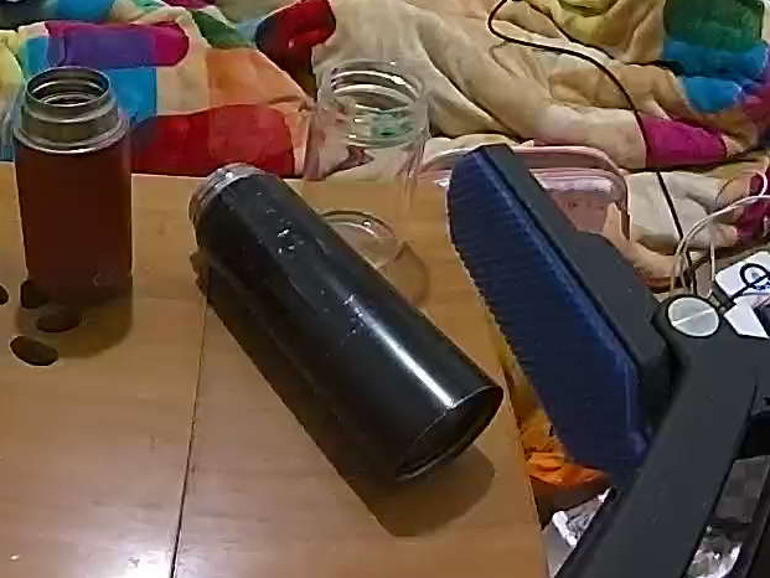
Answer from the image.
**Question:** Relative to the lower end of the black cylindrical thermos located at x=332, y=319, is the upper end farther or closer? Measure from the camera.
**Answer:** Farther.

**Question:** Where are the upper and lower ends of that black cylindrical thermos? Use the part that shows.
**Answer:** x=202, y=182 and x=462, y=450

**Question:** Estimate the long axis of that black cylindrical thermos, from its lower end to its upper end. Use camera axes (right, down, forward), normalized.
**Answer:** (-0.63, -0.59, 0.51)

